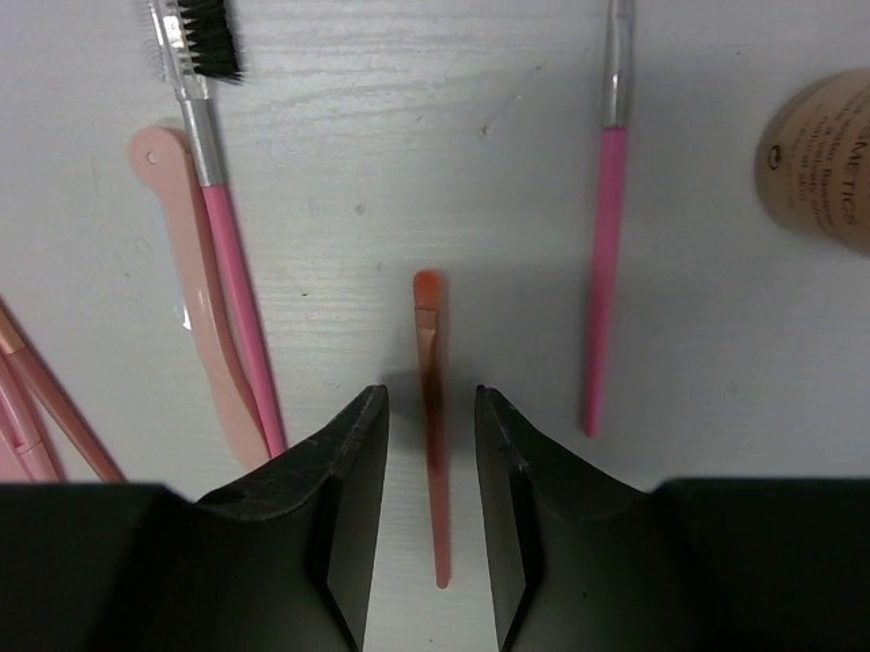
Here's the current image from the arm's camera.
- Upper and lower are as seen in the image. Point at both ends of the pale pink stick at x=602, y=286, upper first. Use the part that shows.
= x=615, y=128 and x=589, y=436
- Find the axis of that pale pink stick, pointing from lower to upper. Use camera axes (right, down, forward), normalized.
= x=-0.02, y=-0.94, z=-0.34
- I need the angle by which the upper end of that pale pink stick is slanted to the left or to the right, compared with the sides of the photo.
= 5 degrees right
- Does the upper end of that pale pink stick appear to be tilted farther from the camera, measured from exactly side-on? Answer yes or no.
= No
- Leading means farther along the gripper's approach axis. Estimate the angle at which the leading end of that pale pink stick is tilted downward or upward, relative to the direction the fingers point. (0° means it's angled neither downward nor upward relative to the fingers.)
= 61 degrees up
